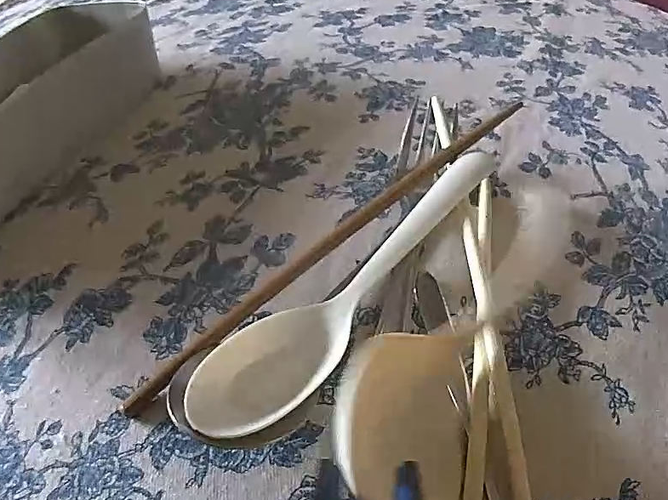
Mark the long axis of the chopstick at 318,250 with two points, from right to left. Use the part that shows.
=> 523,104 and 123,411
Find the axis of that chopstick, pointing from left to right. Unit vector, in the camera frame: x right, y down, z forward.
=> (0.74, -0.57, 0.35)
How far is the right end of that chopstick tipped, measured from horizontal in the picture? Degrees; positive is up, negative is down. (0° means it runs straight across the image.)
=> 37
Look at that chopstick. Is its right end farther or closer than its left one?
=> Farther
